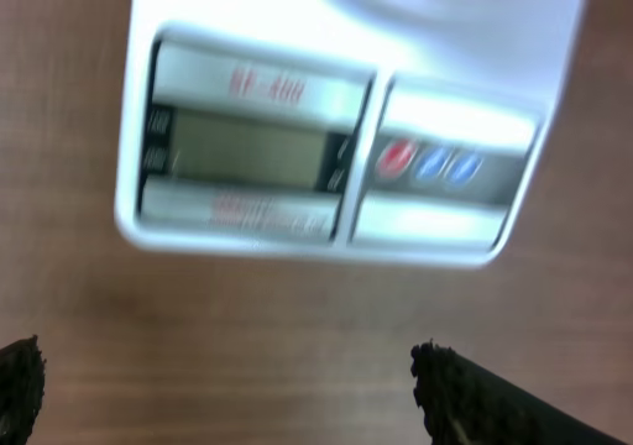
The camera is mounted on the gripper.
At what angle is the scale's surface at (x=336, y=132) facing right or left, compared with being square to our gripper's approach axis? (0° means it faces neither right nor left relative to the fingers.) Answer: right by 15 degrees
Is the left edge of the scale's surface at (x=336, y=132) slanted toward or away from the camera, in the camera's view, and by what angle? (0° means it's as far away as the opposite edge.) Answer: toward the camera by 28 degrees
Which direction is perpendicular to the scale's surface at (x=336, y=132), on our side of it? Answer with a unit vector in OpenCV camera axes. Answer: (0.42, 0.30, -0.86)
